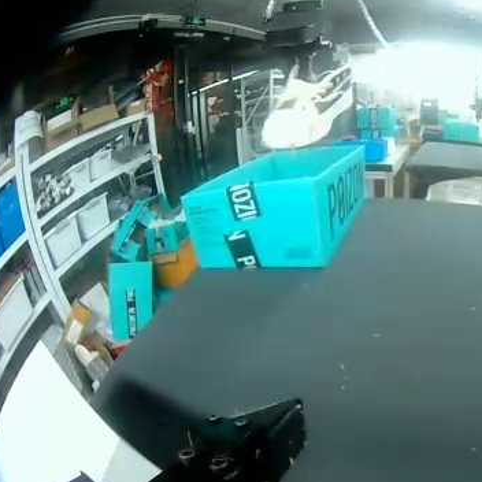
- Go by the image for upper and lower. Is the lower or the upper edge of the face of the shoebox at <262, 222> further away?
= the lower edge
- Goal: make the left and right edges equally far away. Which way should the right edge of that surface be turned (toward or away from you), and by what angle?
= turn it 28° away from me
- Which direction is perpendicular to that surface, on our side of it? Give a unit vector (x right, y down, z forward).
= [-0.48, 0.45, -0.75]
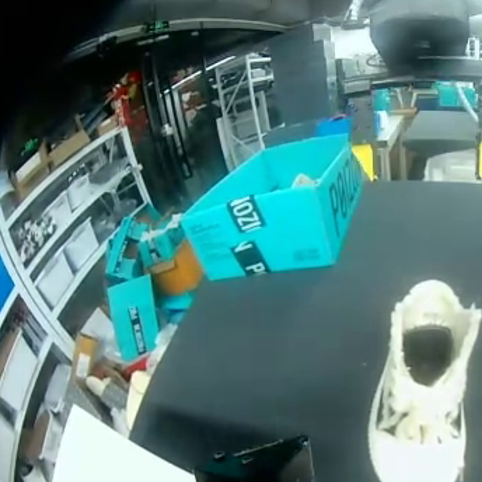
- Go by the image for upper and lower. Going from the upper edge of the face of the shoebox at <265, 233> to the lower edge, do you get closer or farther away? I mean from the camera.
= farther away
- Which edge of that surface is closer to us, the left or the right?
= the right edge
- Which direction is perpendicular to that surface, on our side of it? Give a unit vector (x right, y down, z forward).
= [-0.38, 0.55, -0.74]
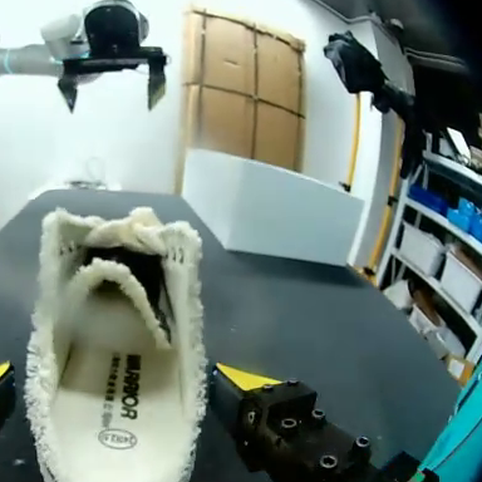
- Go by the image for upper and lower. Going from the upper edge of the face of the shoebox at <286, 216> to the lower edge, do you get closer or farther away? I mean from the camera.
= farther away
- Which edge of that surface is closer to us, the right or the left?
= the left edge
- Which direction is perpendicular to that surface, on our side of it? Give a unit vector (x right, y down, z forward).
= [0.36, 0.39, -0.85]
